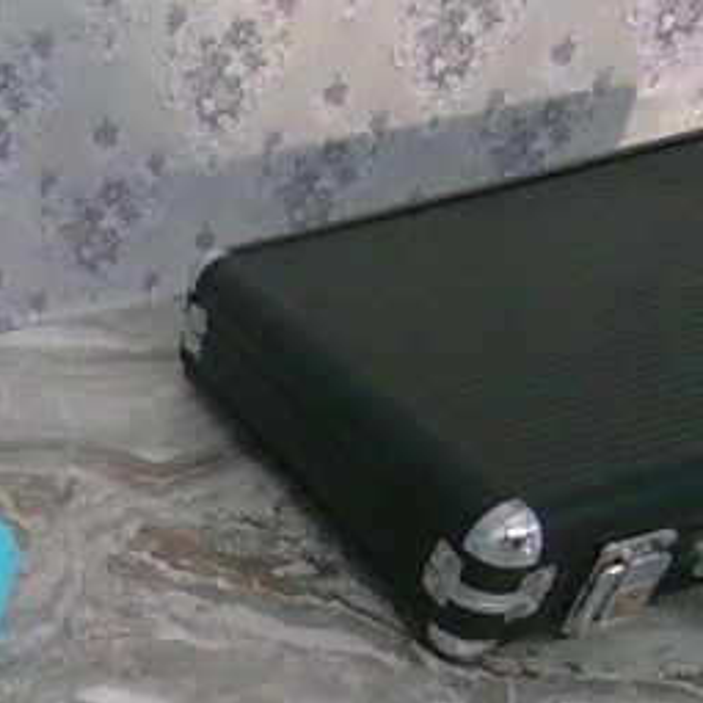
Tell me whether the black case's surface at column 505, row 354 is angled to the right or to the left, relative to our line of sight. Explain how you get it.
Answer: Normal (right, down, forward): x=0.16, y=-0.84, z=-0.52
Result: Right
